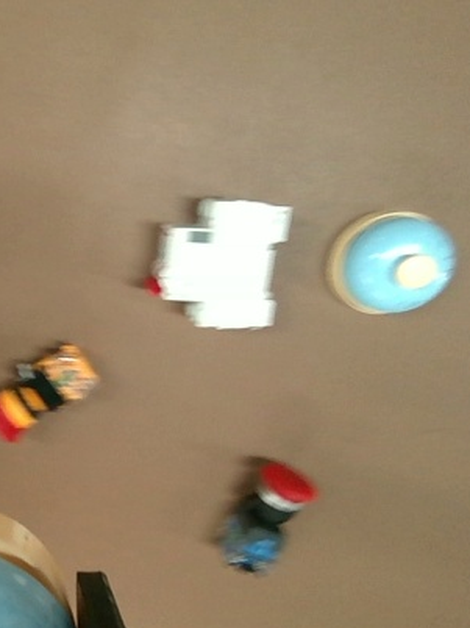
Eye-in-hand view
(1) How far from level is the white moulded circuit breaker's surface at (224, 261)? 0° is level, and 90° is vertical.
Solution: 0°
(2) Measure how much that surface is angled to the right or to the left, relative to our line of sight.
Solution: Right by 14°
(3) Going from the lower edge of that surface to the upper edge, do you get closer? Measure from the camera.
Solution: Yep
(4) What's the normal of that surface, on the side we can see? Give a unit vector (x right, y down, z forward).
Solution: (0.25, 0.24, -0.94)
